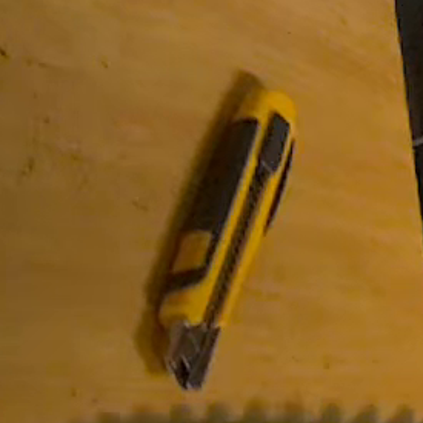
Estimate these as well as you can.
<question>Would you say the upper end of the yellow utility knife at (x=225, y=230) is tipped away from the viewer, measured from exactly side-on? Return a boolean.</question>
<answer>true</answer>
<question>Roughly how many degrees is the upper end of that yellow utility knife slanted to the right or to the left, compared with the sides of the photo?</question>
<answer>20° right</answer>
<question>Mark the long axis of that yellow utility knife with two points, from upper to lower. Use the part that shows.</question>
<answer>(x=278, y=85) and (x=167, y=387)</answer>
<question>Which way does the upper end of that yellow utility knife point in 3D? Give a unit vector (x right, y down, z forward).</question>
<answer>(0.23, -0.75, 0.62)</answer>
